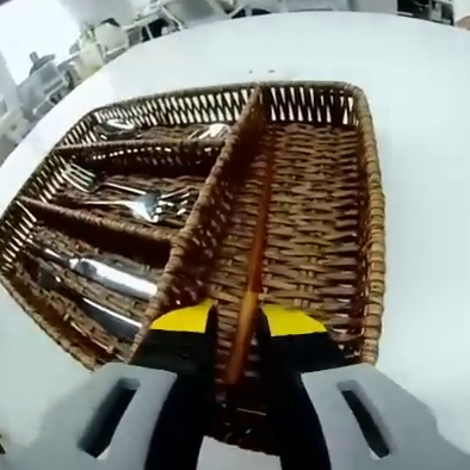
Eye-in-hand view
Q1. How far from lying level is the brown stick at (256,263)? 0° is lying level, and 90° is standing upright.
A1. 0°

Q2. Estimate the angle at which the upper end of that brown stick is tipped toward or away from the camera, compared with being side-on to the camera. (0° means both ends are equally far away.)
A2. 31° away from the camera

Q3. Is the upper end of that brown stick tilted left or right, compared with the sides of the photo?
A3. Right

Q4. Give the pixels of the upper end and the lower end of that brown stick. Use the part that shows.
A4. (273,136) and (233,386)

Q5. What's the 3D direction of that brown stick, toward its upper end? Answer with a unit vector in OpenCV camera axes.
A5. [0.18, -0.85, 0.49]

